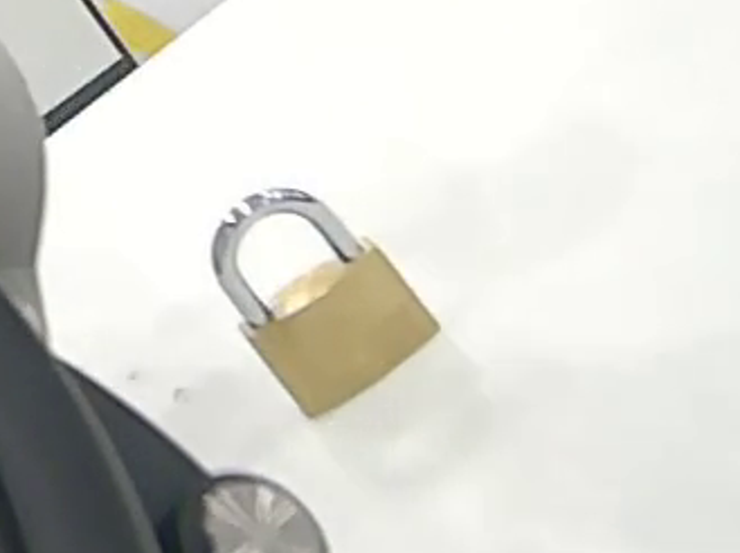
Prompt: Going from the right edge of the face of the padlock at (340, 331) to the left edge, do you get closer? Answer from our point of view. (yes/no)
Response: yes

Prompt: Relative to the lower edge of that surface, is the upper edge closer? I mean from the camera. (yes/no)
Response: yes

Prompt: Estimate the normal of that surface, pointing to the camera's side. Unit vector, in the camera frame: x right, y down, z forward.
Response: [0.35, 0.28, -0.89]

